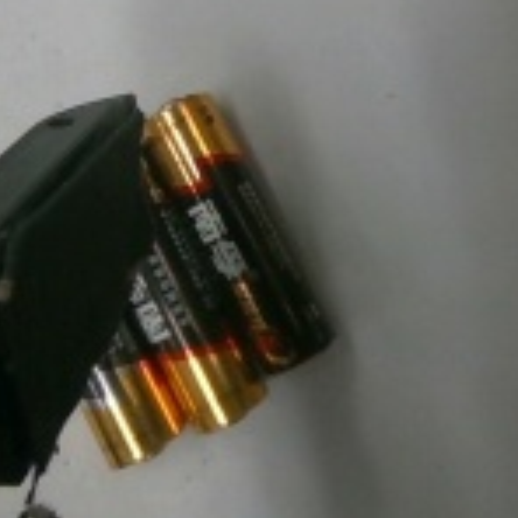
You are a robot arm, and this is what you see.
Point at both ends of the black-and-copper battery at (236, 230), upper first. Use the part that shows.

(170, 102) and (304, 360)

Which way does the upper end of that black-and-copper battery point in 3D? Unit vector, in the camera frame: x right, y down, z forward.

[-0.47, -0.88, 0.00]

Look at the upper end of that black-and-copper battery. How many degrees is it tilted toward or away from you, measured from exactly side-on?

Away by 3°.

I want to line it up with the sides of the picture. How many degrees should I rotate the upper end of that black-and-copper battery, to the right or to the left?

Turn it right by 27°.

